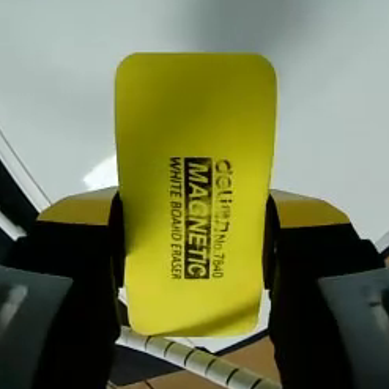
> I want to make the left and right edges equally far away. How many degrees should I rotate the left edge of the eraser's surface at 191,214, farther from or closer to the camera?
turn it closer to the camera by 1 degree
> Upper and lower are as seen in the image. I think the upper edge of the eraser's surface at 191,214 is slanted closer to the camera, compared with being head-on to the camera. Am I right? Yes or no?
yes
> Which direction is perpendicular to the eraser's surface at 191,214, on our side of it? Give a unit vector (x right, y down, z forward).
x=-0.01, y=0.39, z=-0.92
